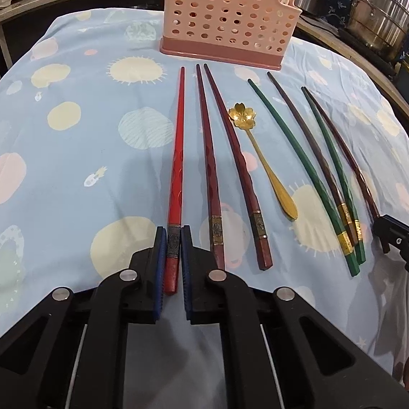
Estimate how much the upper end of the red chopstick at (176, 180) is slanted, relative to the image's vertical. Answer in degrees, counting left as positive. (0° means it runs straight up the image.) -3
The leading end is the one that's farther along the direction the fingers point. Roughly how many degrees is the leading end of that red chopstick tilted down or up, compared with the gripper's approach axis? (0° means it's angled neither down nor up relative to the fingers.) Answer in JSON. {"direction": "up", "degrees": 38}
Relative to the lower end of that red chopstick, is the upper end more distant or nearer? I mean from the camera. More distant.
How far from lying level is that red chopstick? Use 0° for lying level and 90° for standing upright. 2 deg.
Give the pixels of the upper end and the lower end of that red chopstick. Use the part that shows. (183, 67) and (169, 294)
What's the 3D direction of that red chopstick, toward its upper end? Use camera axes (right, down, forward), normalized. (-0.02, -0.88, 0.48)
